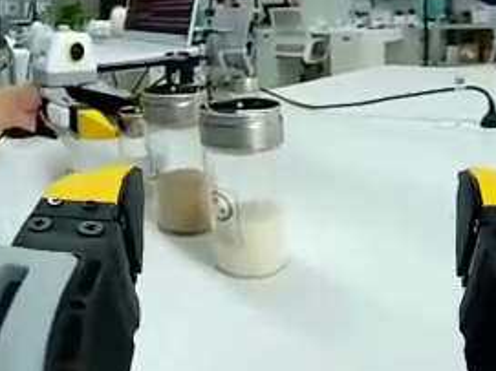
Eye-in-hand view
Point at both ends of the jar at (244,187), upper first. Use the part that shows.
(235,98) and (256,276)
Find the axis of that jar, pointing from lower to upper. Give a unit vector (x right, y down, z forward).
[-0.08, -0.89, -0.45]
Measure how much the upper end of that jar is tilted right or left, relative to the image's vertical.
7° left
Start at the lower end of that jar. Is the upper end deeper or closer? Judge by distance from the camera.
closer
